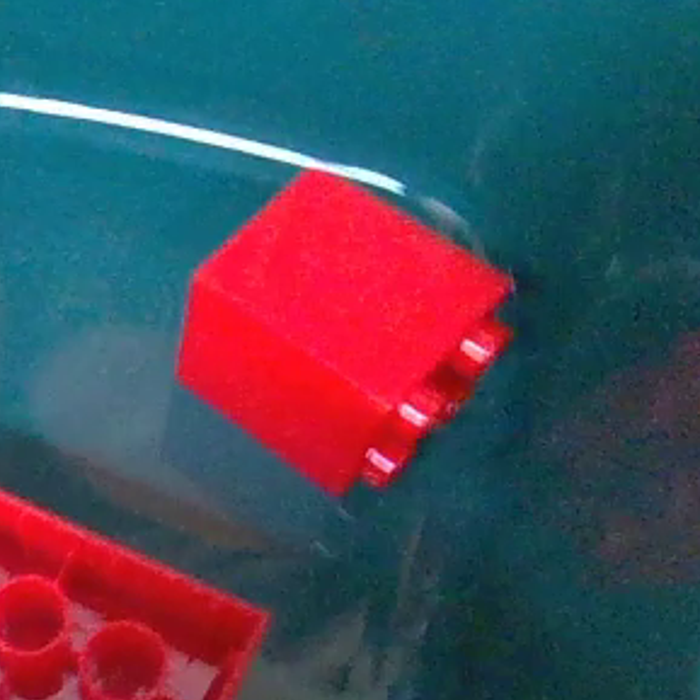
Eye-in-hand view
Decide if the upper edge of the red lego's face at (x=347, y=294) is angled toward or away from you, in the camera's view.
away
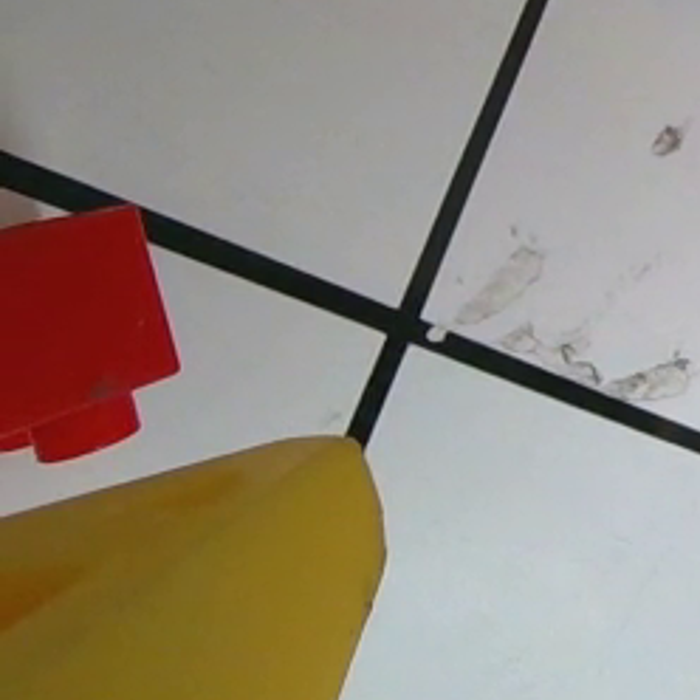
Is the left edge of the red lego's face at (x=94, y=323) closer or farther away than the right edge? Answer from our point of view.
closer
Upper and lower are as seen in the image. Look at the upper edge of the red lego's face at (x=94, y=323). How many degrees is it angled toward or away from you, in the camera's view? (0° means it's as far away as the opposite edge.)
toward by 1 degree
